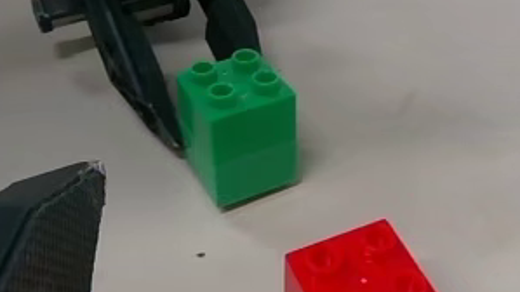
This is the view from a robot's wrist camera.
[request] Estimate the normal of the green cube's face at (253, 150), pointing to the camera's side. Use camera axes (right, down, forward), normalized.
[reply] [0.36, 0.62, -0.70]
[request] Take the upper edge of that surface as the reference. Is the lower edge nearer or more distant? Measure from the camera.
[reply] more distant
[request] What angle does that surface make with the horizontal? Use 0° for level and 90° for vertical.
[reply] 87 deg
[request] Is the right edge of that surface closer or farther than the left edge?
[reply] farther
